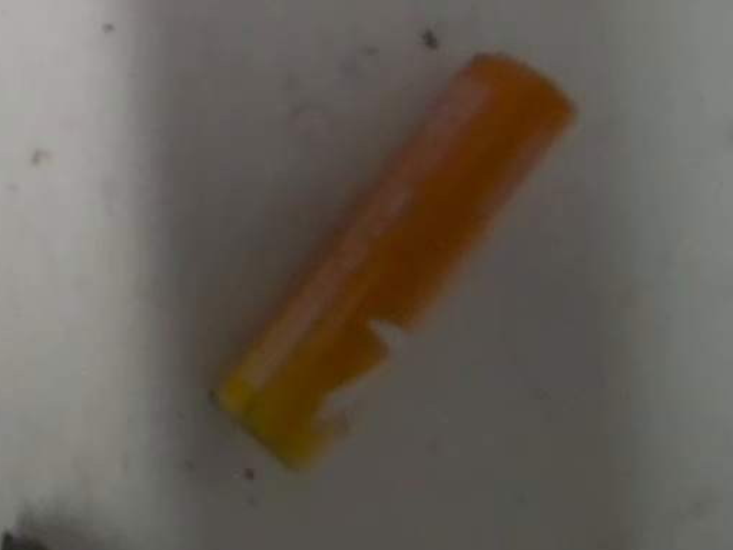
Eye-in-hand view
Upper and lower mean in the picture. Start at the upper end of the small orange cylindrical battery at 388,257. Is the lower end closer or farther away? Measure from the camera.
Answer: closer
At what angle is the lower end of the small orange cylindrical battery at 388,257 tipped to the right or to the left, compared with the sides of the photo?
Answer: 39° left
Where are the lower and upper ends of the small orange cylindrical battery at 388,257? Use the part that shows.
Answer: 246,428 and 539,73
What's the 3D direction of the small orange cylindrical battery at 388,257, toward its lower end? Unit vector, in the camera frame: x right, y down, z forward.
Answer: (-0.62, 0.77, -0.17)
